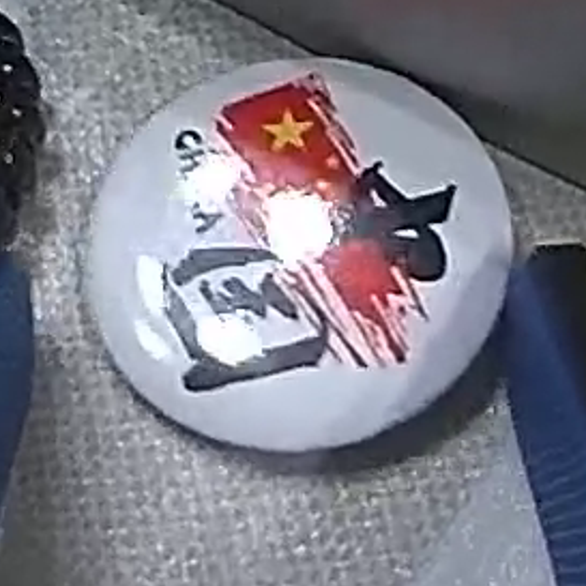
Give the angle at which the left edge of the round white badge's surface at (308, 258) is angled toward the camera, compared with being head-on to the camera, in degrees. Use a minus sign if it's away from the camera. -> -1
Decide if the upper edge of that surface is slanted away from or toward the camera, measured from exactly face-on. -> away
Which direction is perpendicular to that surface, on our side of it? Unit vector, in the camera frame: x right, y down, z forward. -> [-0.03, -0.31, -0.95]
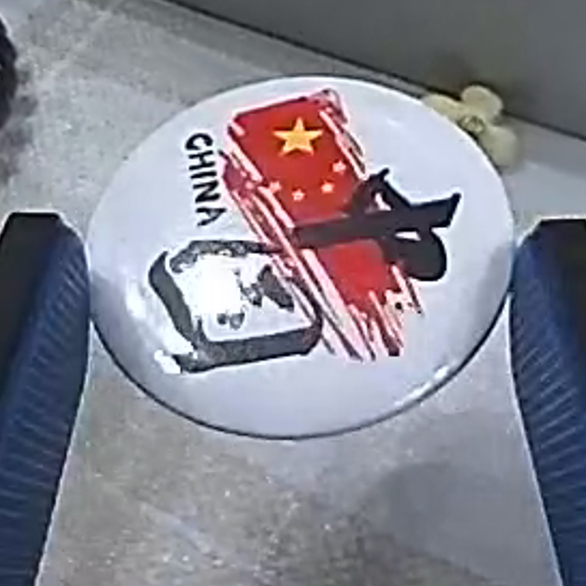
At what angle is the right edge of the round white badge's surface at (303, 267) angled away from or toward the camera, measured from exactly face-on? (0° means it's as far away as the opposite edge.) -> toward by 5°
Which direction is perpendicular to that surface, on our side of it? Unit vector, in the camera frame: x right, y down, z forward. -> [-0.08, -0.41, -0.91]
